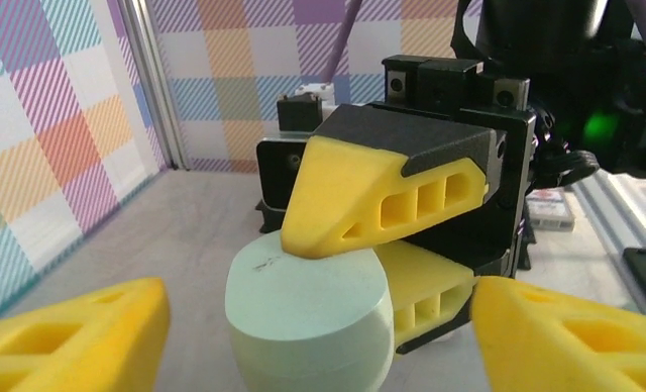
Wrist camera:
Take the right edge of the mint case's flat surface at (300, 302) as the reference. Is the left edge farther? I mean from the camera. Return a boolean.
True
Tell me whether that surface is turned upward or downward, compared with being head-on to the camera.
Upward
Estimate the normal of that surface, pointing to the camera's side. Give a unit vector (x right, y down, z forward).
x=-0.09, y=-0.87, z=-0.48
